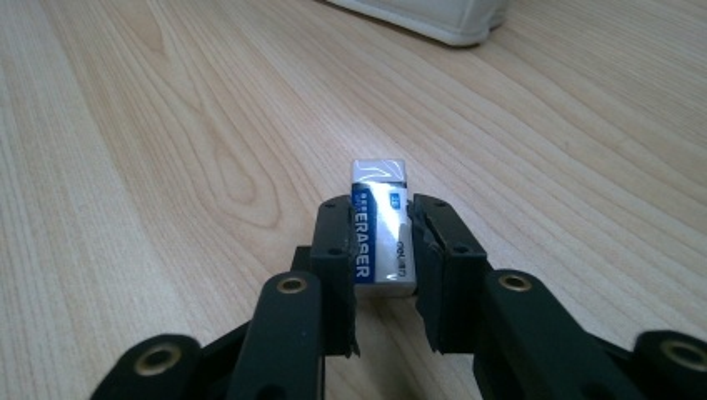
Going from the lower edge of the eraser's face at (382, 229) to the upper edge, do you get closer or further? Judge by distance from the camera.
Further
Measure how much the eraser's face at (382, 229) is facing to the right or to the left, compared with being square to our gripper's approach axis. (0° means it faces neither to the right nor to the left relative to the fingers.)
To the left by 2 deg
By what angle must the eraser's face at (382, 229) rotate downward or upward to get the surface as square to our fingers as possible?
Turn it downward by 42 deg
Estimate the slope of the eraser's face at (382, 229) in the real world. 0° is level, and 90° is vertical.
7 deg
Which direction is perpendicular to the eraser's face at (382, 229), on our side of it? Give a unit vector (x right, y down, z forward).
[-0.02, -0.43, -0.90]
